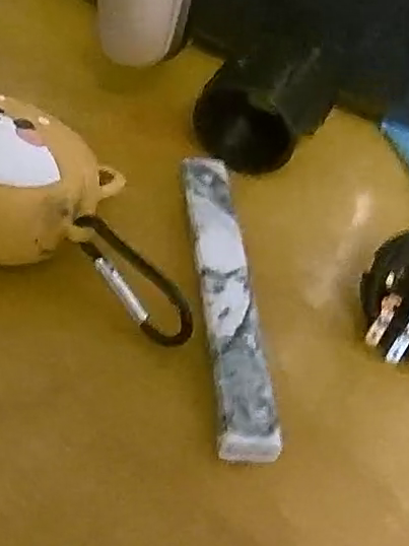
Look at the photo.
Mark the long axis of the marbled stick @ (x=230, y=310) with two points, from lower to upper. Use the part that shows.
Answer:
(x=254, y=465) and (x=199, y=156)
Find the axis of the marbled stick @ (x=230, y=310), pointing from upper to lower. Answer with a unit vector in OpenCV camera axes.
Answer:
(0.10, 0.71, -0.70)
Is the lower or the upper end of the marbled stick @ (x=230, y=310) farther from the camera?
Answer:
upper
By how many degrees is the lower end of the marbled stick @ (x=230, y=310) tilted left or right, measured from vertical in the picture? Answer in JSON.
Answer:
{"direction": "right", "degrees": 10}
